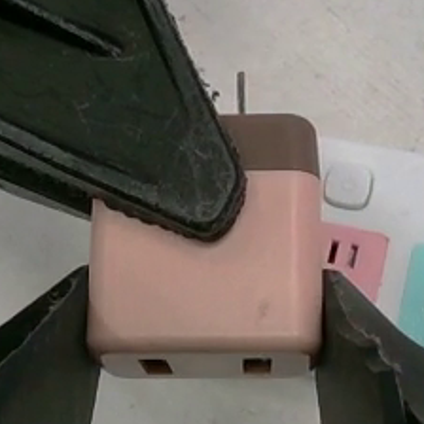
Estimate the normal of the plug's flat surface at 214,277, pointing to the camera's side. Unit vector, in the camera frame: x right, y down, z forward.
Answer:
[-0.17, -0.26, -0.95]
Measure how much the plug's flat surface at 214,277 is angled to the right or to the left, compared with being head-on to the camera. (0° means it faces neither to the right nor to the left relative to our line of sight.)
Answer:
To the left by 10 degrees.
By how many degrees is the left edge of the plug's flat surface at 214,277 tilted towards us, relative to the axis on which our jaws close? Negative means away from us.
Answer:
-8
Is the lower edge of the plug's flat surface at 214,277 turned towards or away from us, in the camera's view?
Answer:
Towards us.
